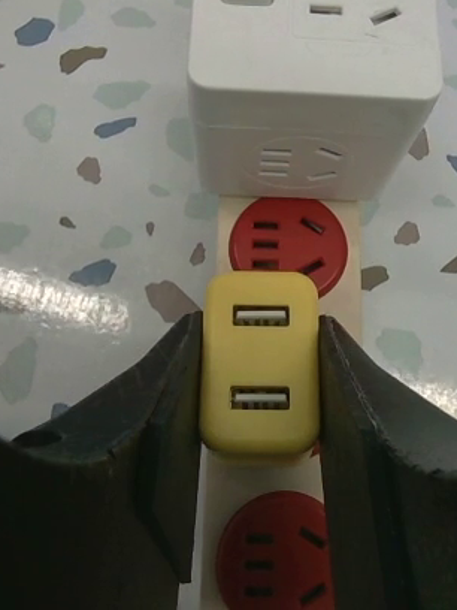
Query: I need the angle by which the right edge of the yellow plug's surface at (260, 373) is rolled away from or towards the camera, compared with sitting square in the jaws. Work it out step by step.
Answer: Normal (right, down, forward): (-0.04, -0.24, -0.97)
Line between the fingertips: (1.00, 0.00, -0.06)
Result: 2 degrees away.
